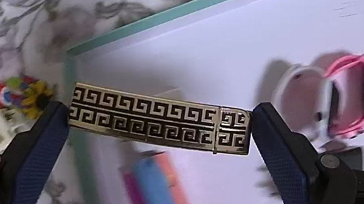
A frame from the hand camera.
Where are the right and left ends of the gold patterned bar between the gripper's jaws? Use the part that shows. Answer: (251, 134) and (70, 102)
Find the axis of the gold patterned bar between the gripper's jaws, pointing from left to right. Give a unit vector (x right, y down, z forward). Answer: x=0.98, y=0.17, z=0.07
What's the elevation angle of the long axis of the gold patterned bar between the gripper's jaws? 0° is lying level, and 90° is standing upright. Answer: 17°
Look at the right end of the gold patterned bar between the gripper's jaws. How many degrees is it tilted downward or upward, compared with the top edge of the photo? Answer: 10° down
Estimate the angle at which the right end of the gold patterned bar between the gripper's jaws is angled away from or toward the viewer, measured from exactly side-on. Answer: 0°
